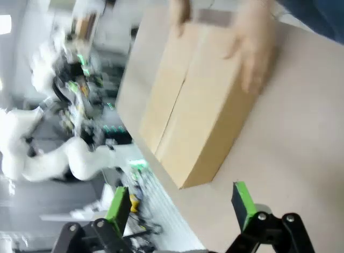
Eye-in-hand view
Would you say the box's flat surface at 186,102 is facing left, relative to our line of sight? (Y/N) Y
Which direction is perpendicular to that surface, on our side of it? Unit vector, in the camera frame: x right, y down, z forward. x=-0.80, y=-0.03, z=-0.60
